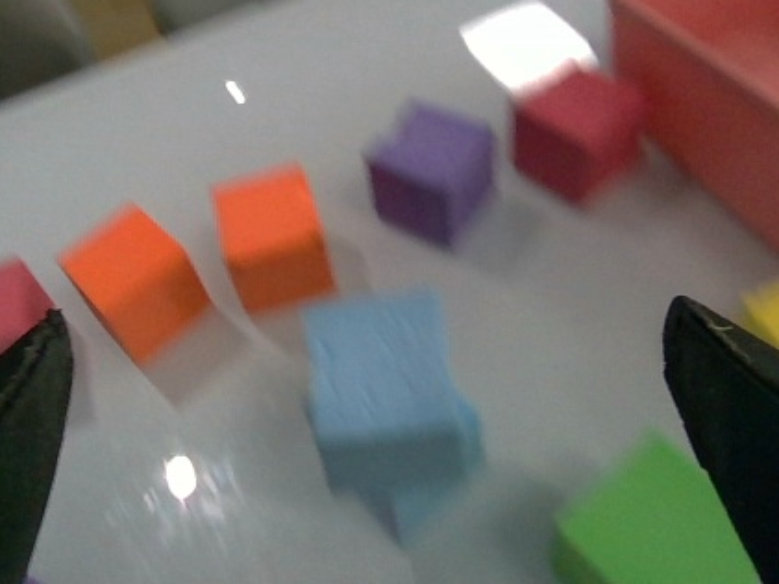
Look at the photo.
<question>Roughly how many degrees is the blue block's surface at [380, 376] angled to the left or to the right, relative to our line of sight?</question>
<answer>5° to the left</answer>
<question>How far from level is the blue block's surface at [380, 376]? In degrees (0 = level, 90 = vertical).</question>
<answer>1°</answer>
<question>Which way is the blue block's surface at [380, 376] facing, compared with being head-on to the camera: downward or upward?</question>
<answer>upward</answer>
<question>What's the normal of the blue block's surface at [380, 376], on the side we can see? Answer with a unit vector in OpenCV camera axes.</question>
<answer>x=-0.07, y=-0.57, z=-0.82</answer>
